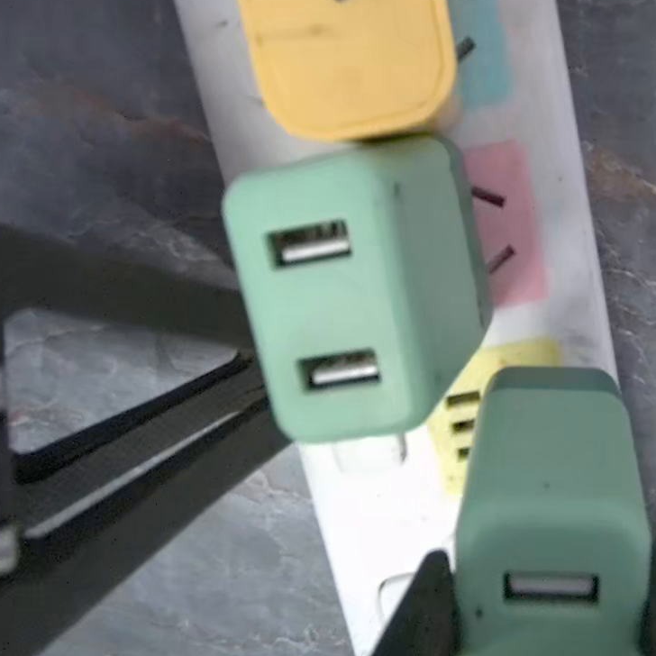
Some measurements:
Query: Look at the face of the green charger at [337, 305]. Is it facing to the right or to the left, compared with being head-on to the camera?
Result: to the left
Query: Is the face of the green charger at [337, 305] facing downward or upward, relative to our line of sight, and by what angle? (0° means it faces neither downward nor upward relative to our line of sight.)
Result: 15 degrees downward
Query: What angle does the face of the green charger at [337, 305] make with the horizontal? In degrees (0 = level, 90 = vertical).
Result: 2 degrees
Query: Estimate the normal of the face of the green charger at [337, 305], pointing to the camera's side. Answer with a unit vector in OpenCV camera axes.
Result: x=-0.28, y=0.28, z=-0.92
